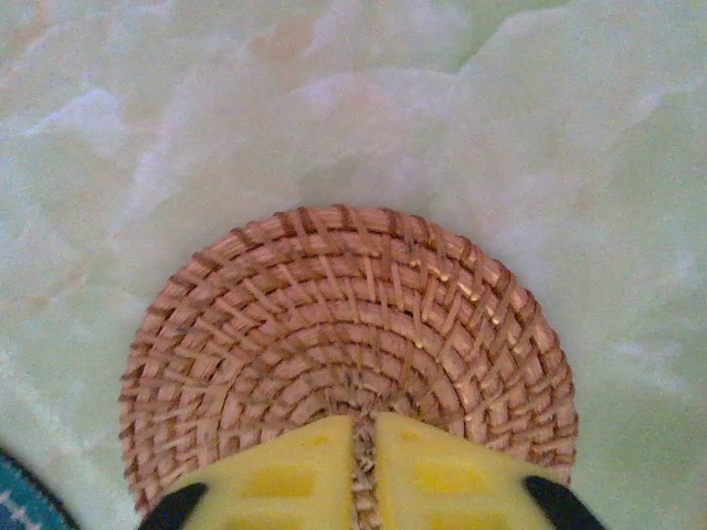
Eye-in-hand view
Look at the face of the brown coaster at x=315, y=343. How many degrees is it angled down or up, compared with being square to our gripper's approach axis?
18 deg up
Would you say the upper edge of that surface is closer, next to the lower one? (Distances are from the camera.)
yes
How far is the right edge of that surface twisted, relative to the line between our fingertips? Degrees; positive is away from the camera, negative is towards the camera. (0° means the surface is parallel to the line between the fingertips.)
-1
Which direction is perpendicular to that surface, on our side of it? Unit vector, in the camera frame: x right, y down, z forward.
(-0.03, 0.11, -0.99)
